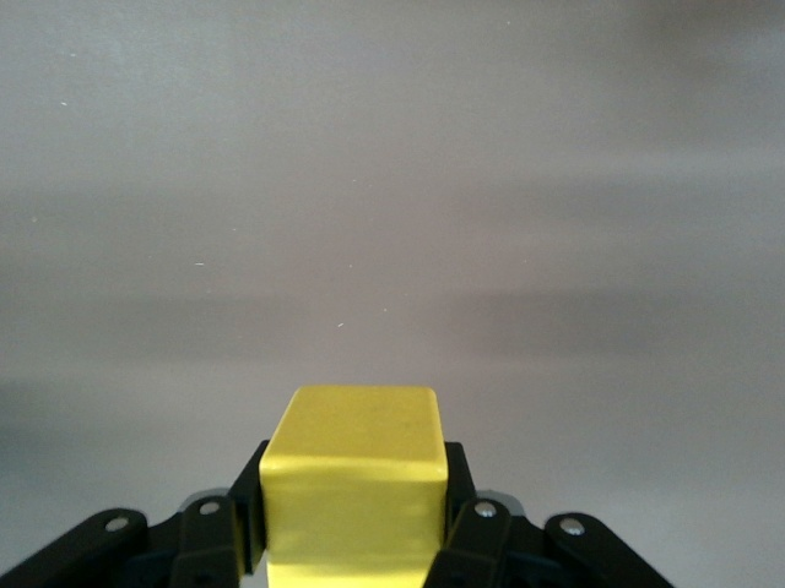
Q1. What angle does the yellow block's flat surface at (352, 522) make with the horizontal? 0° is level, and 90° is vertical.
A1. 8°

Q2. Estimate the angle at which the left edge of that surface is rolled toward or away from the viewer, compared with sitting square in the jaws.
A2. 3° away from the viewer

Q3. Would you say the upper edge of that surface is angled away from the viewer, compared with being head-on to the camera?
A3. No

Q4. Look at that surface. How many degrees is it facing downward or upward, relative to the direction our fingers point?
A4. 7° downward

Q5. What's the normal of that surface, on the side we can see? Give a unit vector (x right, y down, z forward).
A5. (-0.04, 0.23, -0.97)

